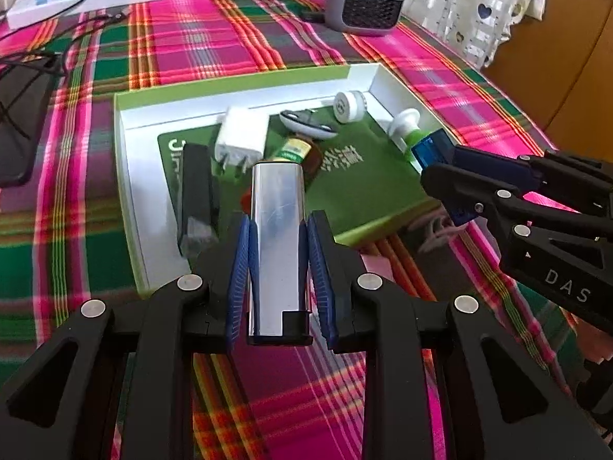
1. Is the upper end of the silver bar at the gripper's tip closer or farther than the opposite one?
farther
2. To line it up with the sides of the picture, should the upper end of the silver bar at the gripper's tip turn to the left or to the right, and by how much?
turn it to the right by 1 degree
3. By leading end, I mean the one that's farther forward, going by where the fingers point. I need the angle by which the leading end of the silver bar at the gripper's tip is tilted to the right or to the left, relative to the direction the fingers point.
0 degrees
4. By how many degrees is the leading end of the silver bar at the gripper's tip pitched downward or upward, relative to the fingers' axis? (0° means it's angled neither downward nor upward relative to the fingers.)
upward by 34 degrees
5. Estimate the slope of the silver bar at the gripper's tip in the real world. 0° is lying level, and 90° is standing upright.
6 degrees
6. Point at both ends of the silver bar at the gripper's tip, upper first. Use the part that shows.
(277,161) and (279,345)
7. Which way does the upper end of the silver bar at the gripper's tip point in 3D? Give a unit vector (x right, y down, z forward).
(-0.06, -0.91, 0.40)
